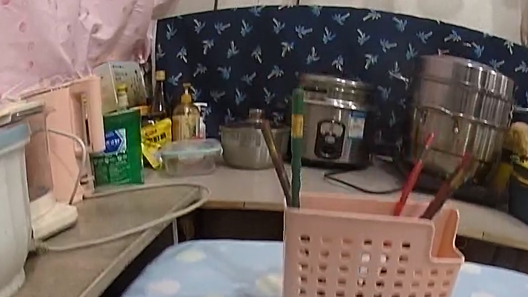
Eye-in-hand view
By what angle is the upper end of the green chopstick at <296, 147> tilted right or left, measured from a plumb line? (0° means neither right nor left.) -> 2° left.
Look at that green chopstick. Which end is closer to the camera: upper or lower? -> Upper.
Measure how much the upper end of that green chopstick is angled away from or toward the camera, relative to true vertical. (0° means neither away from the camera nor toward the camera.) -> 8° toward.
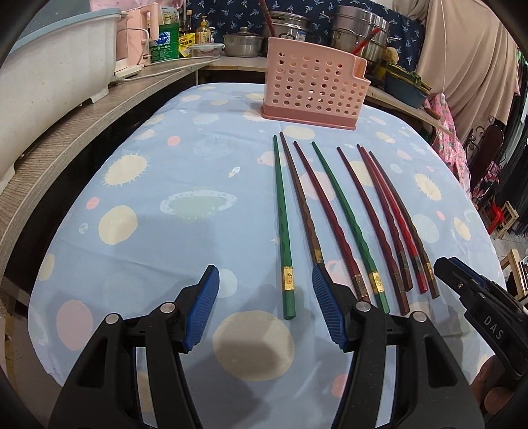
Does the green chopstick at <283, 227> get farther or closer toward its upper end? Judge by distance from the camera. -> Farther.
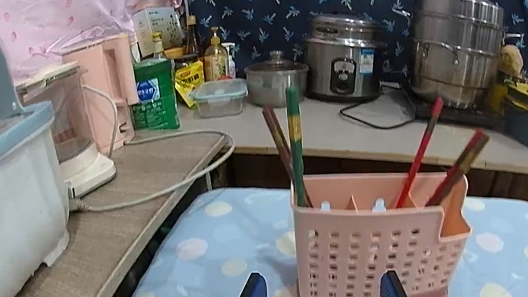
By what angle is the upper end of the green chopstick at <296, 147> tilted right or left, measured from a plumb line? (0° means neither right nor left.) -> 2° left.
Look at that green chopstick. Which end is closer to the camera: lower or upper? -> Upper.
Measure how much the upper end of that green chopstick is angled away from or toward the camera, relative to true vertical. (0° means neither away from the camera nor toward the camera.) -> 7° toward.
